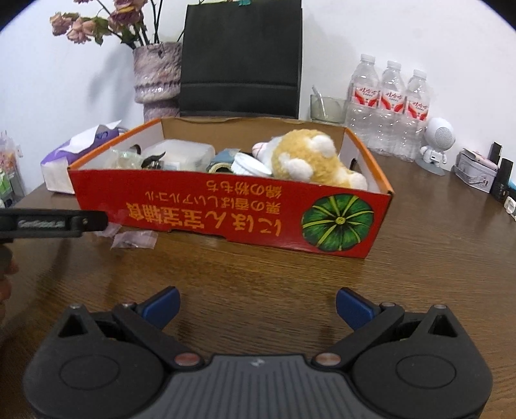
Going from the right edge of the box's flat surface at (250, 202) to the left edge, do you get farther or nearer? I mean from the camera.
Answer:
Farther
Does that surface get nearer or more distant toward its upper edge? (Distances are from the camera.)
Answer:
Nearer
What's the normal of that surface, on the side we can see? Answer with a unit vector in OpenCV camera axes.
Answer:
x=-0.17, y=0.56, z=-0.81
